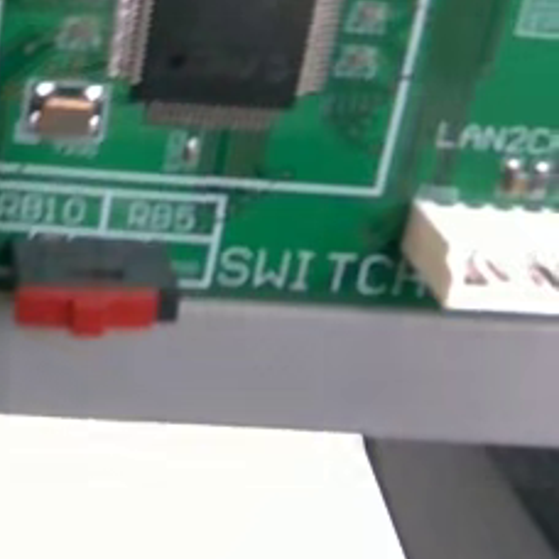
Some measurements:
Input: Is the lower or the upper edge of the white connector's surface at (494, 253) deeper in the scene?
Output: The upper edge.
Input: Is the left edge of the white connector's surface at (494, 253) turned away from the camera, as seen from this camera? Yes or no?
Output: No.
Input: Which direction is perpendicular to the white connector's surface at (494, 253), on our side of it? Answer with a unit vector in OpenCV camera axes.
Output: x=0.40, y=-0.37, z=-0.84
